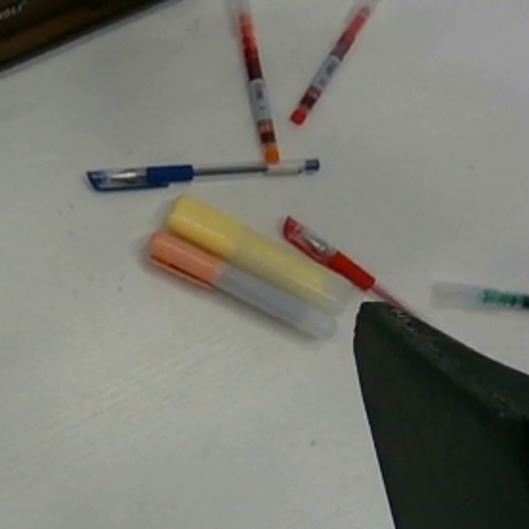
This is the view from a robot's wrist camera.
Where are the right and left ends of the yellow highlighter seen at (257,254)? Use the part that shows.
(347,300) and (170,210)
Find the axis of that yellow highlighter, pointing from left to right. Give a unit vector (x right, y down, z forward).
[0.87, 0.45, 0.19]
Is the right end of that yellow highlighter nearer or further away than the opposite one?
further away
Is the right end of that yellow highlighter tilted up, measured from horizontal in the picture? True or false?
false
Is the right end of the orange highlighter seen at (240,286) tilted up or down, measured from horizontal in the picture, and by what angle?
26 degrees down
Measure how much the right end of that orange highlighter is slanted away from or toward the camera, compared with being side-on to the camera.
8 degrees away from the camera
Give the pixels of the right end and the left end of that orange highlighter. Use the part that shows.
(335,331) and (149,242)
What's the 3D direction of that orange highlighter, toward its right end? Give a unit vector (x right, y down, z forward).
[0.89, 0.43, 0.16]
